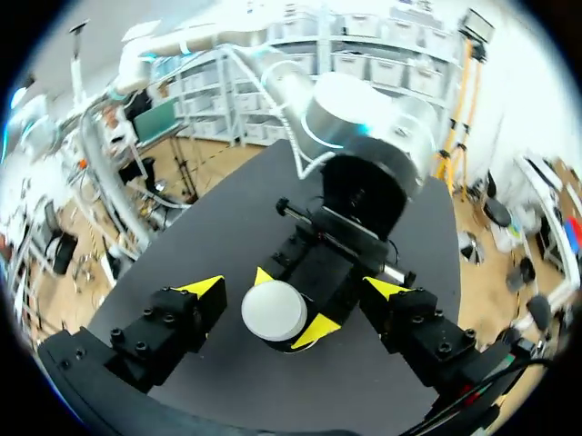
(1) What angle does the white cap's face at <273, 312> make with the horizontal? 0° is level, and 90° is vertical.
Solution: 7 deg
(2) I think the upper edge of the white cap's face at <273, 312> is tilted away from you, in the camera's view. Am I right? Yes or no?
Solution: yes
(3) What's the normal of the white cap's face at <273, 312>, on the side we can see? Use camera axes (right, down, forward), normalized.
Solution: [-0.07, -0.61, -0.79]
